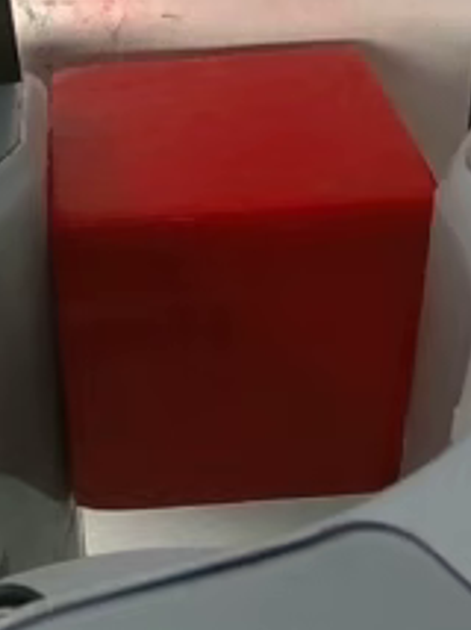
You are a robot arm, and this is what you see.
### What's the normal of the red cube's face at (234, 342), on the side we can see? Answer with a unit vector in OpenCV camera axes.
x=0.09, y=0.56, z=-0.82

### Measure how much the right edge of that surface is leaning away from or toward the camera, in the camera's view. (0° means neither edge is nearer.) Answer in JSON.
{"direction": "away", "degrees": 6}

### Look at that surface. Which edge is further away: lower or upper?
Lower.

